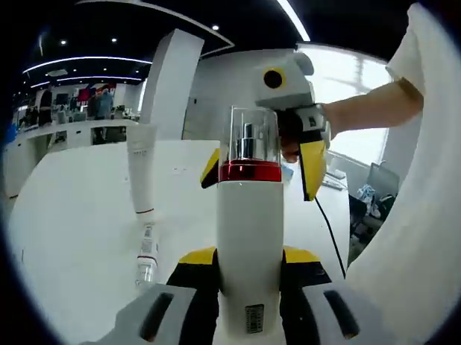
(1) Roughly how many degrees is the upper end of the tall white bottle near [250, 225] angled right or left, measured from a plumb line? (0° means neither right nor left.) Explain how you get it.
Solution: Ends: upper [251, 107]; lower [248, 339]
Axis, lower to upper (right, down, forward): (0.02, -0.99, 0.15)
Up: (0.18, -0.93, -0.32)
Result: 18° left
